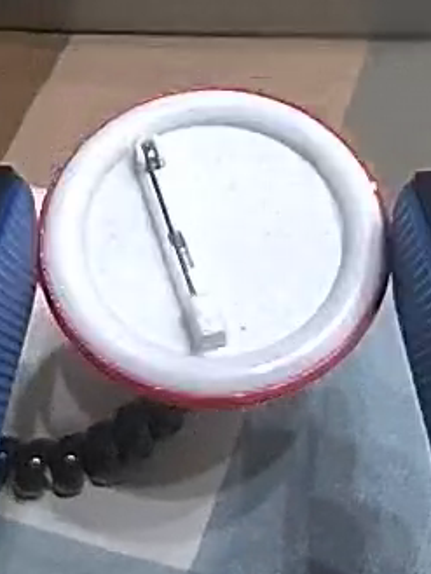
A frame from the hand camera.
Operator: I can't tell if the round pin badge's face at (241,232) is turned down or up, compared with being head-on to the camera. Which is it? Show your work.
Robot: Normal (right, down, forward): x=-0.03, y=-0.29, z=-0.96
Result: Up
